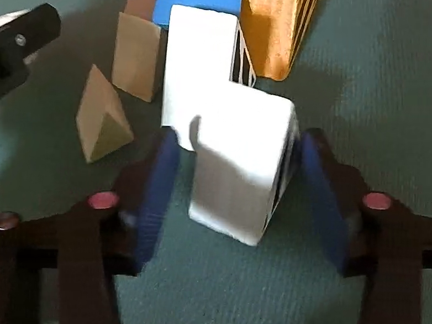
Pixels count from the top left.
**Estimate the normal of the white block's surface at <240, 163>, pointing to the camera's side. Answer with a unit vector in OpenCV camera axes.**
(-0.49, 0.33, -0.81)

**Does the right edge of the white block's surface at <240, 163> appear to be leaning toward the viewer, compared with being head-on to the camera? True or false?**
true

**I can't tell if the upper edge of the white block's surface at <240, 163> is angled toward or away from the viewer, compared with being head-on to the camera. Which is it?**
toward

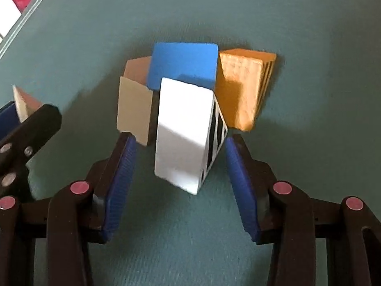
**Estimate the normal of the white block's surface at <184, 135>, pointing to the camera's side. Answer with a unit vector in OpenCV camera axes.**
(-0.51, 0.34, -0.79)

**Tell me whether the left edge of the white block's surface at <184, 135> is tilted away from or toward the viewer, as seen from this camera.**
away

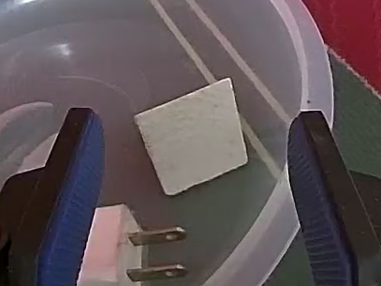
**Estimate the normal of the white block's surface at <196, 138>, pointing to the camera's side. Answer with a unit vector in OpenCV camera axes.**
(0.29, 0.67, -0.68)

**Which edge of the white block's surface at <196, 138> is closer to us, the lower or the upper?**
upper

